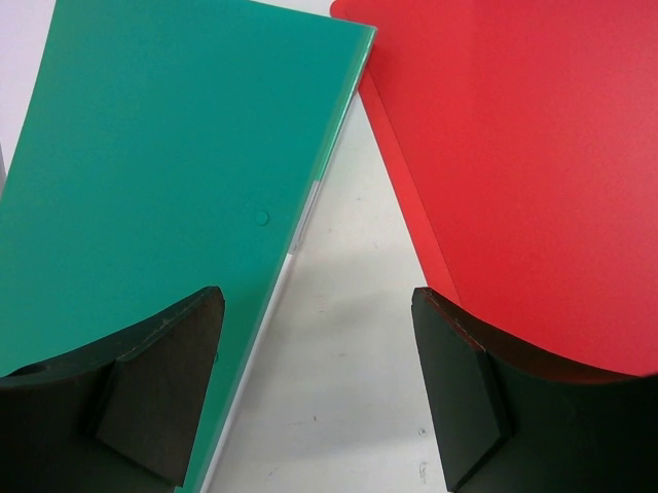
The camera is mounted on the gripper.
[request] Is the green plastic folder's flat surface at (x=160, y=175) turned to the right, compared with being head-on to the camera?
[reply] No
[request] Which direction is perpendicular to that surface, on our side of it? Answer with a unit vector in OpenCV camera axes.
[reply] (-0.29, -0.02, -0.96)
